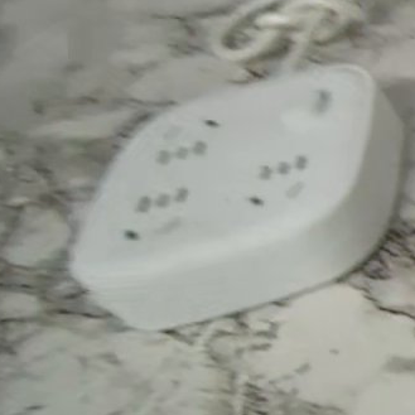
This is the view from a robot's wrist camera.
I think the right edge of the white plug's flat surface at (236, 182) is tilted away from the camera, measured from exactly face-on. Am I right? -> nope
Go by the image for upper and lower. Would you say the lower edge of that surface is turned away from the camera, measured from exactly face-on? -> nope
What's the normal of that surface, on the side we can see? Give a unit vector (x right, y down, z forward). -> (-0.52, -0.66, -0.54)
